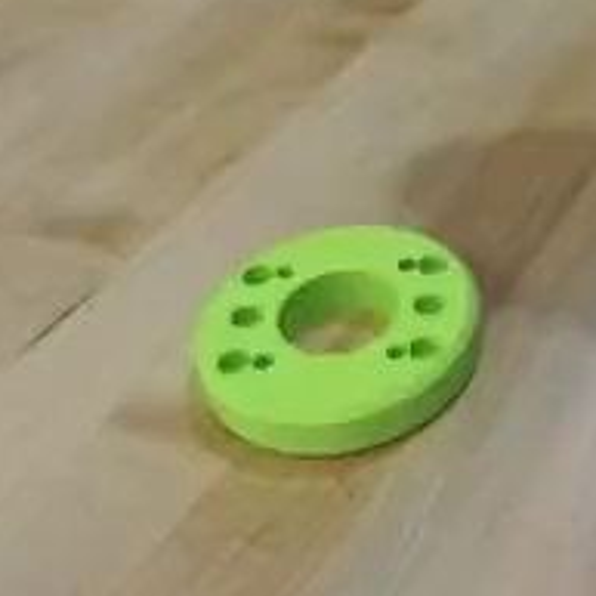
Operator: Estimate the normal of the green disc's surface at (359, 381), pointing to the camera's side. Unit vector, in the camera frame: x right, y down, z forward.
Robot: (-0.19, -0.71, -0.68)
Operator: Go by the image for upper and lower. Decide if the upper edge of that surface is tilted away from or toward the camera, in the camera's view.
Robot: away from the camera
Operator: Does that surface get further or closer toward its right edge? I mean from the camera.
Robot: closer
